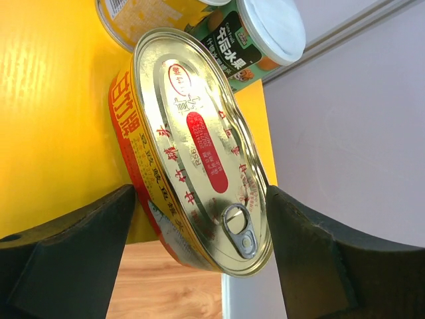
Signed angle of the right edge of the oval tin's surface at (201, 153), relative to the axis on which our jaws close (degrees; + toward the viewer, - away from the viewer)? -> -40
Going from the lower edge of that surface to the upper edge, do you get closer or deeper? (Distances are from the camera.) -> deeper
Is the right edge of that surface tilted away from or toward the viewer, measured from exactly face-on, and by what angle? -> 40° away from the viewer
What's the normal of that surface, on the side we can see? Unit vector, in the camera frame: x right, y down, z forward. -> x=0.65, y=-0.23, z=-0.72
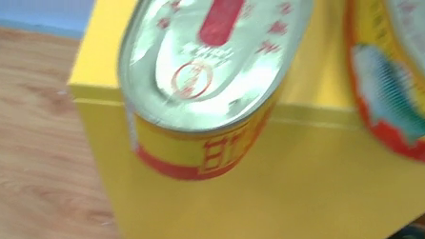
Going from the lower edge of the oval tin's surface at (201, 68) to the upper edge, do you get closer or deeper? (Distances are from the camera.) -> deeper
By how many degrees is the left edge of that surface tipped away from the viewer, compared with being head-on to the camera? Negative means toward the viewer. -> -1
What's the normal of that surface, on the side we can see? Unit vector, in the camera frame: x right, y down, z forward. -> x=0.05, y=-0.59, z=-0.81
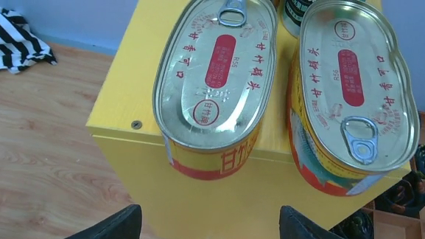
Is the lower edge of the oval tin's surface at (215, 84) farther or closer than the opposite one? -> closer
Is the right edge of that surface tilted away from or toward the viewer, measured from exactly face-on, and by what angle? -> 1° away from the viewer
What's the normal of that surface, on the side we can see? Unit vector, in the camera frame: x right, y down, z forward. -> x=0.00, y=-0.60, z=-0.80
